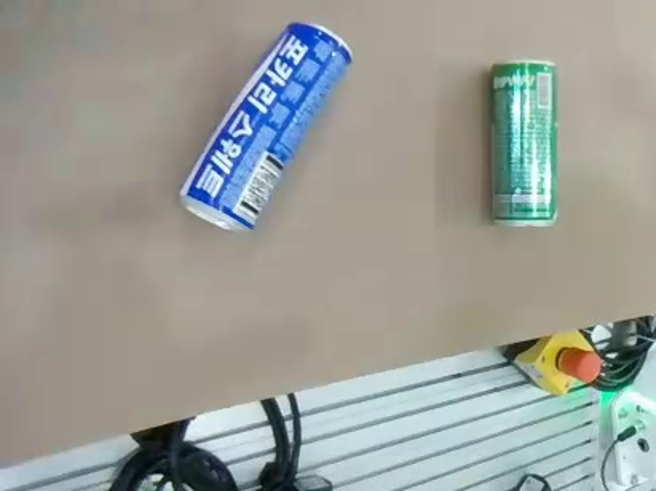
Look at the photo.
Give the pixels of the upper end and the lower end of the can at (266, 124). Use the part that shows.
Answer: (328, 29) and (212, 222)
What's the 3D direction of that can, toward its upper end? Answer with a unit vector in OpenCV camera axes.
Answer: (0.46, -0.89, 0.05)
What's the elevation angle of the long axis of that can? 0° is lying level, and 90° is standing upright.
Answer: 0°
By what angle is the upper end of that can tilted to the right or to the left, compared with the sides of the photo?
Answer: Right by 31°
